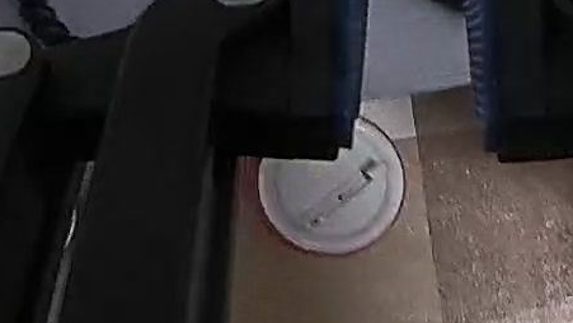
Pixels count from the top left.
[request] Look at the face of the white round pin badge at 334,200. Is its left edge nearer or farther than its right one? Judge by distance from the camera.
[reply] nearer
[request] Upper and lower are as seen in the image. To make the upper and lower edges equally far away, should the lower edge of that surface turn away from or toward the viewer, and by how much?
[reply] turn it 3° toward the viewer
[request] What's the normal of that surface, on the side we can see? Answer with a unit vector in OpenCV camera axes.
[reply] [0.29, 0.01, -0.96]
